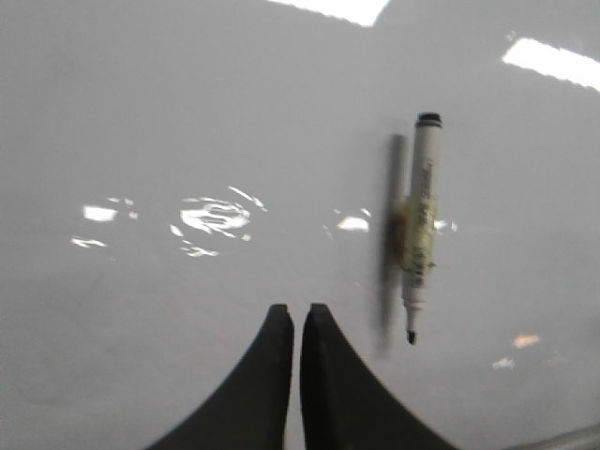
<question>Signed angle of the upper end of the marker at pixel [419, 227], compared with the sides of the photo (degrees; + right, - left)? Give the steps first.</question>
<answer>Ends: upper [430, 112]; lower [409, 344]
Result: 5</answer>
